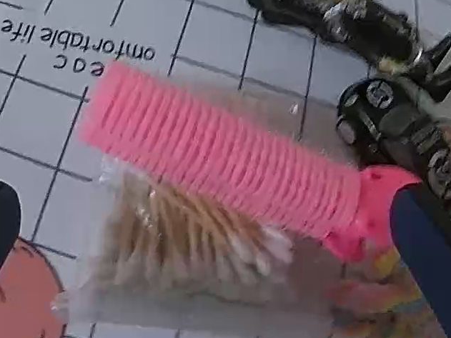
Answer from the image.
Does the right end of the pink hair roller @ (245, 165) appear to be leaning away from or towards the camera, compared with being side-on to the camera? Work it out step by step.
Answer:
Ends: right (399, 230); left (93, 92)
Axis, left to right (right, down, forward): (0.88, 0.40, 0.26)
Result: Away
